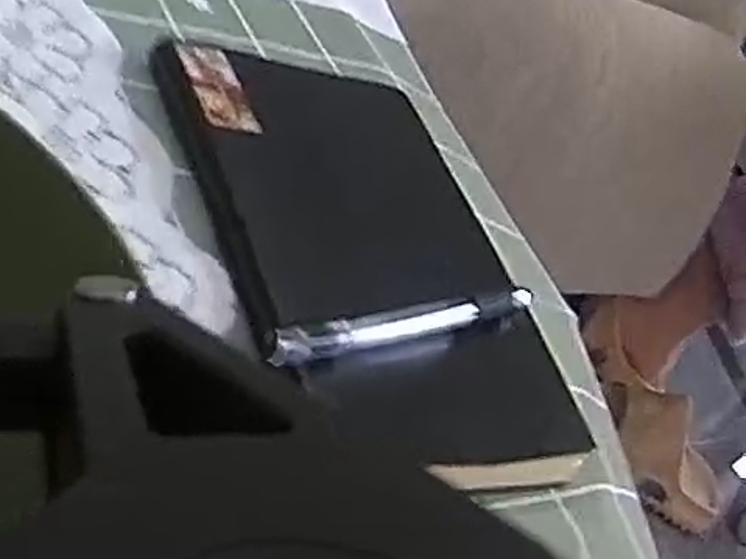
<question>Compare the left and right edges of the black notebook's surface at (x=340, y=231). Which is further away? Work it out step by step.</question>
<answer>Normal (right, down, forward): x=0.55, y=-0.67, z=-0.50
Result: The right edge.</answer>
